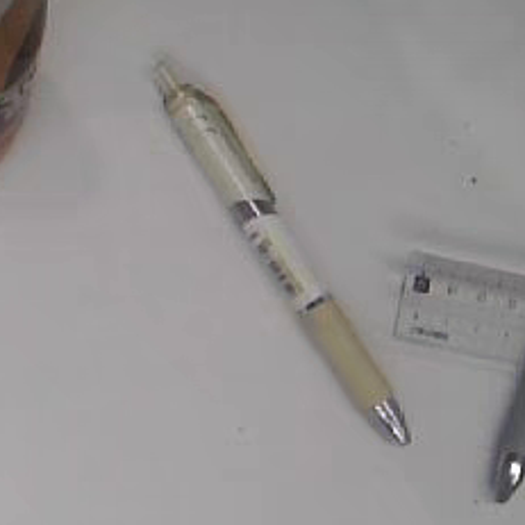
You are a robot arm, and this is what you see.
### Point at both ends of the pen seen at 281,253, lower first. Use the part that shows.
402,445 and 161,59

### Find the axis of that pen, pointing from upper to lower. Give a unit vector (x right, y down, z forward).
(0.53, 0.85, -0.07)

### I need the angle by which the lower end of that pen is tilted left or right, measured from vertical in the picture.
right by 32 degrees

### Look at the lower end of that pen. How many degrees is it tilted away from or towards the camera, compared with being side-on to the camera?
towards the camera by 4 degrees

